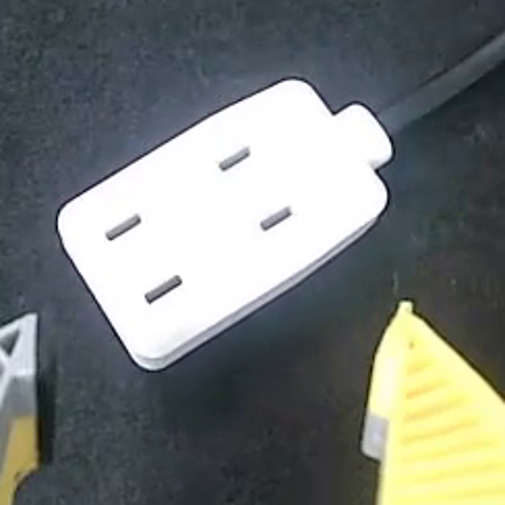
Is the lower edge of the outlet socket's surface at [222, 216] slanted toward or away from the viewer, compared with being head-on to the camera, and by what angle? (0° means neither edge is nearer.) toward by 13 degrees
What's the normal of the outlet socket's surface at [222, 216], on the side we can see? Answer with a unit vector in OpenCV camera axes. x=0.07, y=-0.18, z=-0.98
